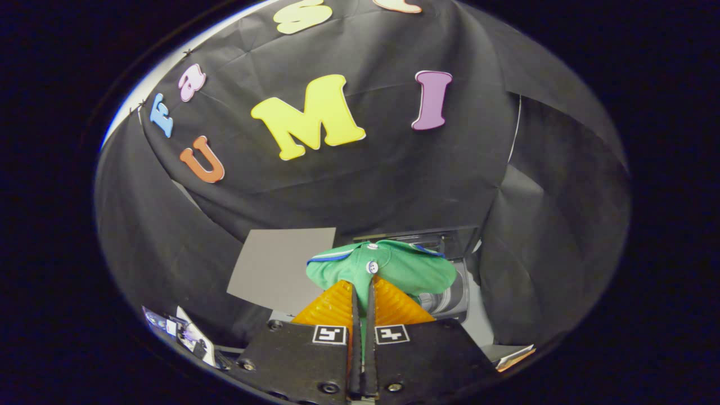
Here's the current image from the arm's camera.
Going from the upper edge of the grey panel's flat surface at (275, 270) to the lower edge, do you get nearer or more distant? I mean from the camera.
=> Nearer
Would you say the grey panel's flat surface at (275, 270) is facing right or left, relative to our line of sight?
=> Left
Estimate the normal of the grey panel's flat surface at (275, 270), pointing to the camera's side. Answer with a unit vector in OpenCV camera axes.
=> x=-0.22, y=-0.66, z=-0.72
